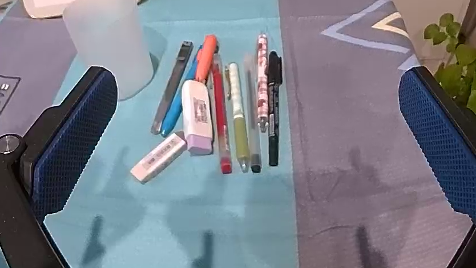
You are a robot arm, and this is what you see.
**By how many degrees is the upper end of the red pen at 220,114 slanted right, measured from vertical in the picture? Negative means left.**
-6

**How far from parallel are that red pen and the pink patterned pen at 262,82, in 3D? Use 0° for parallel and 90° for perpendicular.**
8°

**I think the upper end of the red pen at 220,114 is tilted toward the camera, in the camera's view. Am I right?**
no

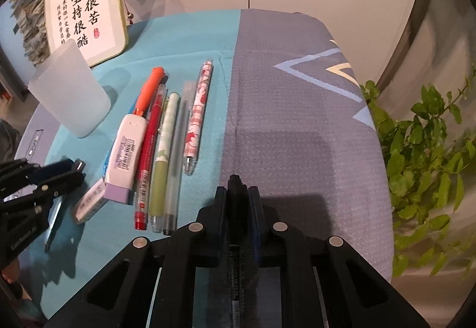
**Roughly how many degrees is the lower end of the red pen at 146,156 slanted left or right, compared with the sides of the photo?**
9° left

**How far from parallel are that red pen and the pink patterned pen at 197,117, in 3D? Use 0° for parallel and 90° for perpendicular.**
5°

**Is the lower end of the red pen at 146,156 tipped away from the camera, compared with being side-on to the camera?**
no

